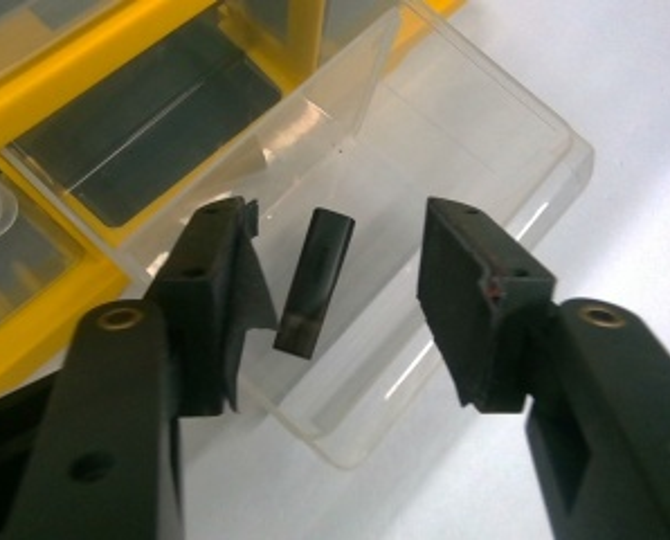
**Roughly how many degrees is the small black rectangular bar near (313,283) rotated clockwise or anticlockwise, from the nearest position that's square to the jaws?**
Clockwise by 21 deg

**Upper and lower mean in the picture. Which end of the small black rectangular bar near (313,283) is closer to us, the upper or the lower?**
Lower

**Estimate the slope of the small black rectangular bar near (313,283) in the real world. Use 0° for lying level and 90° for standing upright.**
5 deg

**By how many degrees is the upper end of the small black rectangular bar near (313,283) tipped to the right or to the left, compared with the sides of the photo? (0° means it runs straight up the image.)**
Right by 18 deg

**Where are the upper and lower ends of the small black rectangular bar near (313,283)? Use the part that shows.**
(336,213) and (290,353)

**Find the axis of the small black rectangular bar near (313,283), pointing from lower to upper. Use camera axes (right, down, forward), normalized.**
x=0.30, y=-0.93, z=0.23

